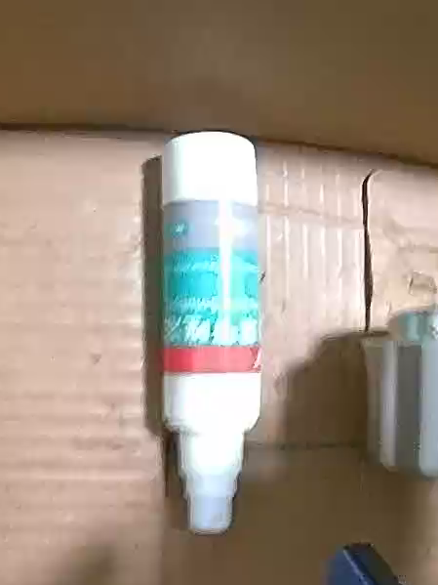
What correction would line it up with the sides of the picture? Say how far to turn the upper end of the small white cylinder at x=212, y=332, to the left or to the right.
turn it to the left by 1°
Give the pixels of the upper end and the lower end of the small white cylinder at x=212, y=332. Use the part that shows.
x=213, y=132 and x=203, y=532
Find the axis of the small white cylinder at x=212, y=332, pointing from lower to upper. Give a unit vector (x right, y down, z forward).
(0.02, -1.00, 0.01)
